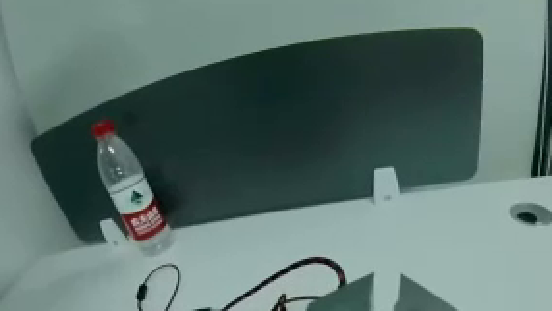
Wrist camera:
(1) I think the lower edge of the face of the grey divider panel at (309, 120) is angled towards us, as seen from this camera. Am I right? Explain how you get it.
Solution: Normal (right, down, forward): x=-0.19, y=0.36, z=-0.91
Result: No.
